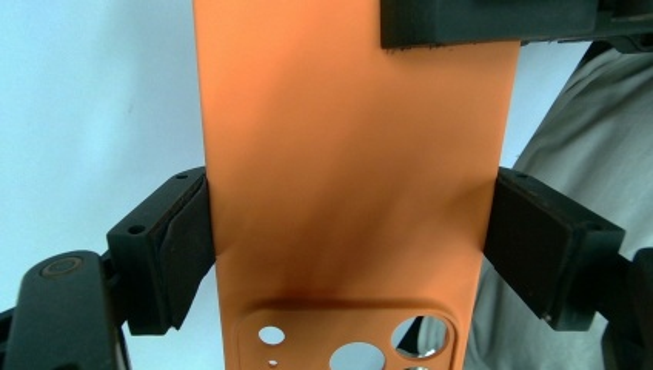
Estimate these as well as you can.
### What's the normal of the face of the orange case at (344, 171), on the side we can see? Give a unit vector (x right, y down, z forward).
x=0.01, y=0.27, z=-0.96

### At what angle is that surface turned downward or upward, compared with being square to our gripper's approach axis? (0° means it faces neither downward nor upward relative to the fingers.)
3° up

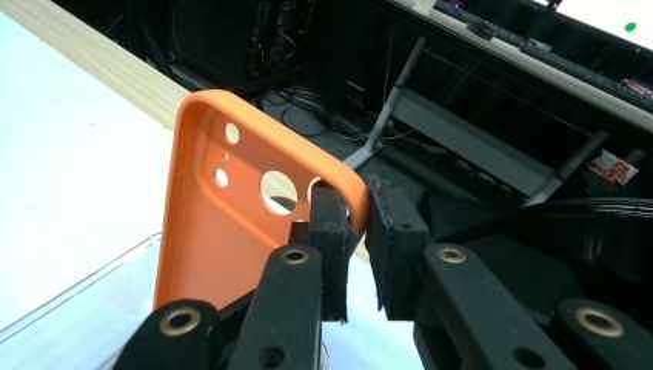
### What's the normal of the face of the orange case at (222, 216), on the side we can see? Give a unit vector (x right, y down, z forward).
x=-0.40, y=0.30, z=-0.87

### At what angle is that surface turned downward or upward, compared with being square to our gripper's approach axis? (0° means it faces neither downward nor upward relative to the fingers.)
2° down

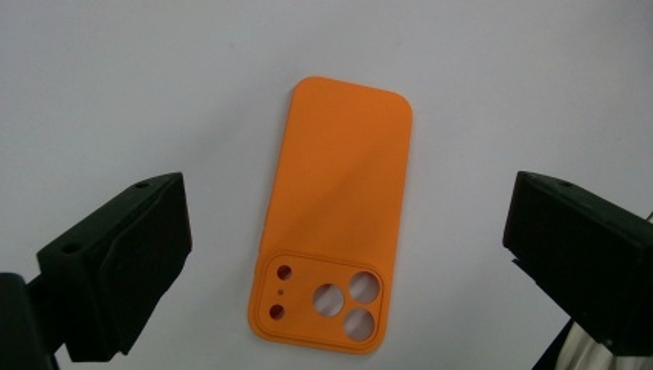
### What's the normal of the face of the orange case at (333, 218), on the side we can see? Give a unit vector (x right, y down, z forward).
x=0.11, y=-0.21, z=-0.97

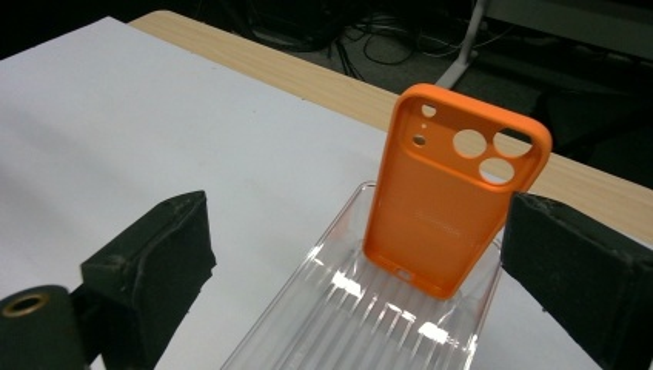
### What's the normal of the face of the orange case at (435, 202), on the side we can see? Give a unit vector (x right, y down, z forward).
x=-0.54, y=0.56, z=-0.63

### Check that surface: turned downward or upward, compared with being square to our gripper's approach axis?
down

